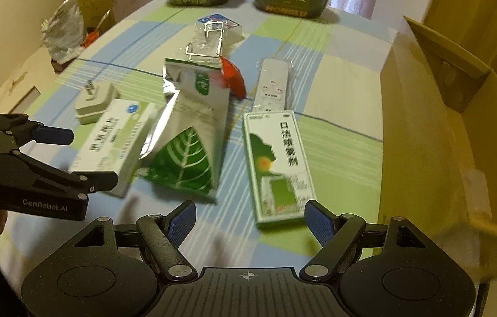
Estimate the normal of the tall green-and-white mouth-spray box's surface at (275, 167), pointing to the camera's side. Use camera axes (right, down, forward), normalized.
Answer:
x=0.04, y=-0.46, z=-0.89
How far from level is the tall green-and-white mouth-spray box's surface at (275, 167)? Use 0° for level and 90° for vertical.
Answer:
4°
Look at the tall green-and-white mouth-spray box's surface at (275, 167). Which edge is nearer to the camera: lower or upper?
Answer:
Lower
